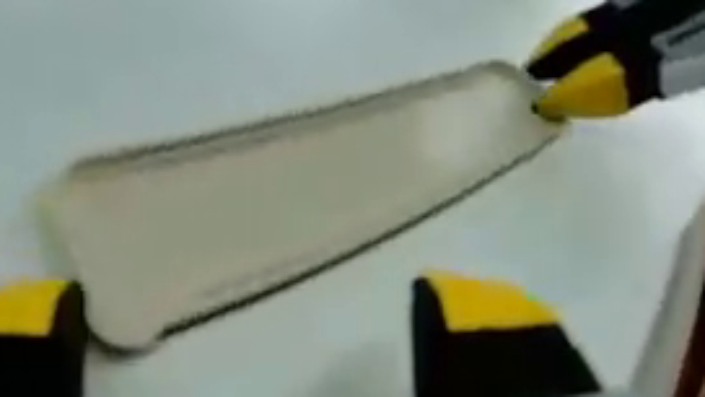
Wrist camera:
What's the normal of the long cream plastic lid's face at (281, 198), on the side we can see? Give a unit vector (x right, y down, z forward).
[0.35, -0.64, -0.68]

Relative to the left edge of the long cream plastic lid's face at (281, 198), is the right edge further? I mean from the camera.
Yes.

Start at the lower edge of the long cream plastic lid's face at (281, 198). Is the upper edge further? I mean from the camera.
Yes.

